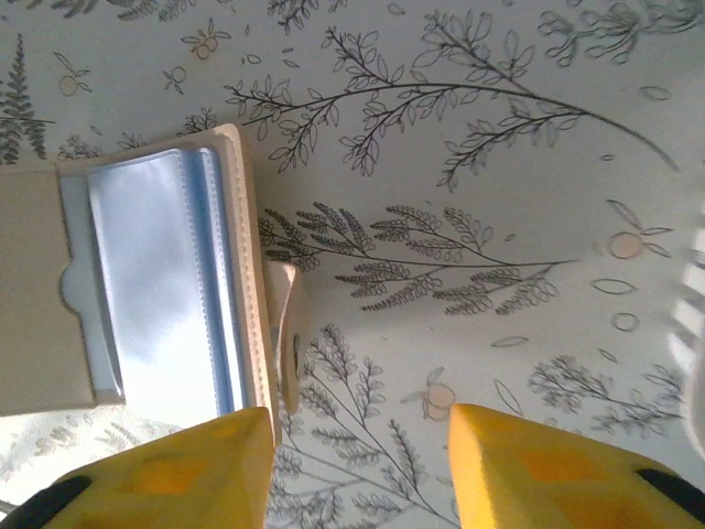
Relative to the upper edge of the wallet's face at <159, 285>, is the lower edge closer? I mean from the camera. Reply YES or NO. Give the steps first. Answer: Normal (right, down, forward): x=-0.48, y=0.21, z=-0.85
Result: NO
